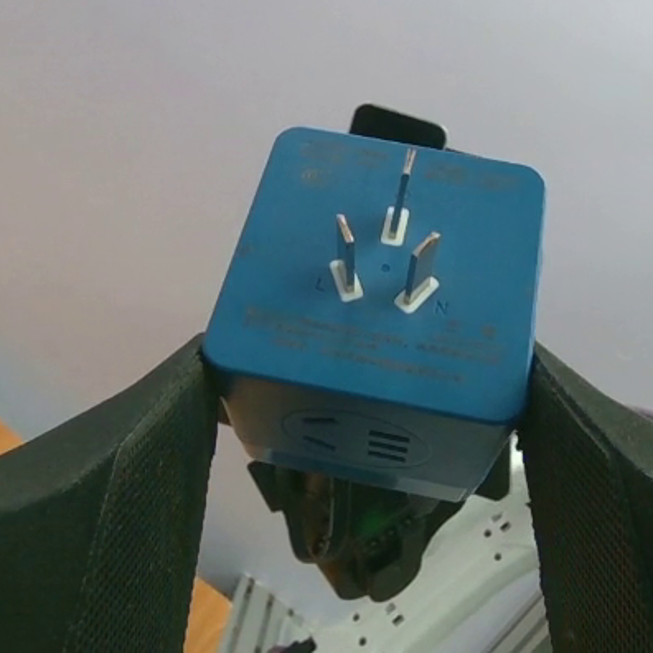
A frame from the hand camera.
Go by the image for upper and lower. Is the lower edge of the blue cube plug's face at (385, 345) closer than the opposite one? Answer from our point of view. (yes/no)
yes
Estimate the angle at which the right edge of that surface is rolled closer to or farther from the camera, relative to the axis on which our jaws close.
0 degrees
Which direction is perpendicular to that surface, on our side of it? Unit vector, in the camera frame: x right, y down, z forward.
[-0.06, -0.38, -0.92]
